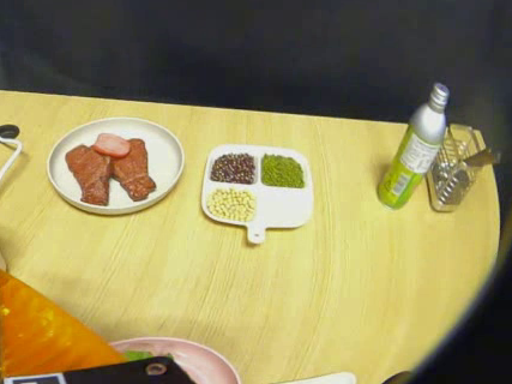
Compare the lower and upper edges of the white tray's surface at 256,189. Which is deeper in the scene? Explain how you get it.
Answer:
Normal (right, down, forward): x=0.20, y=-0.65, z=-0.74
Result: Upper
